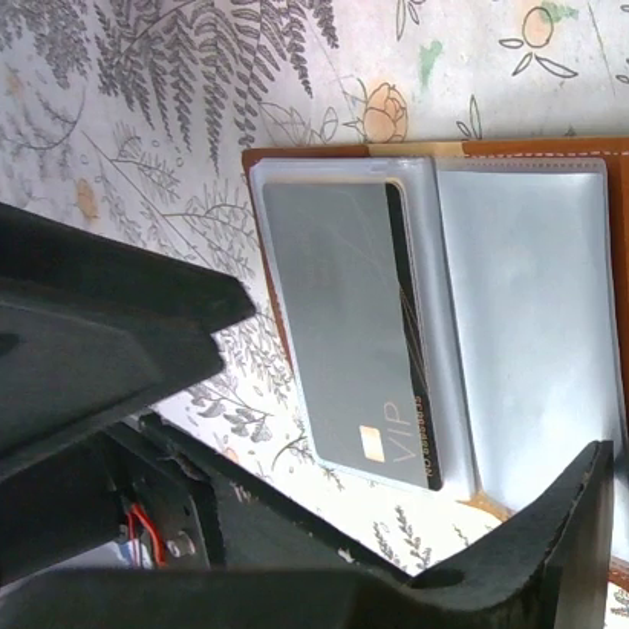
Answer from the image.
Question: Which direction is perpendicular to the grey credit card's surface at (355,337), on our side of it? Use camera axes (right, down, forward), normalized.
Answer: (-0.82, 0.25, -0.51)

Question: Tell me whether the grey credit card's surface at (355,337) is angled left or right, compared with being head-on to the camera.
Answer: left

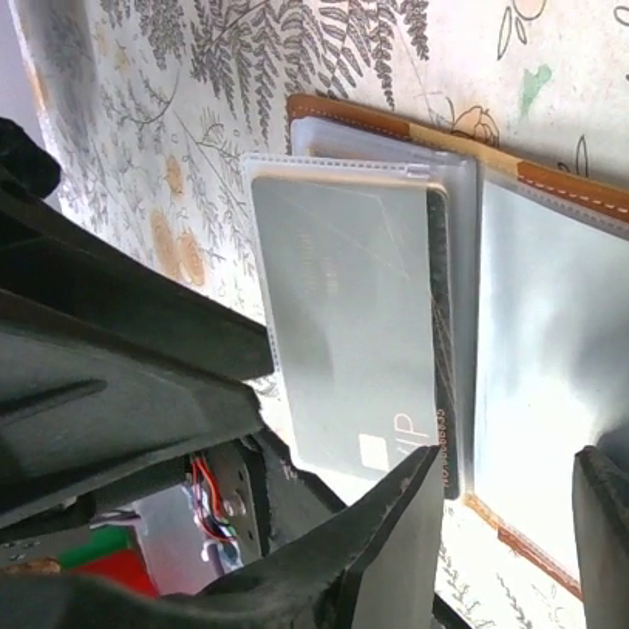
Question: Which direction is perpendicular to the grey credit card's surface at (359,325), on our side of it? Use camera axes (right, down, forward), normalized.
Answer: (-0.56, 0.35, -0.75)

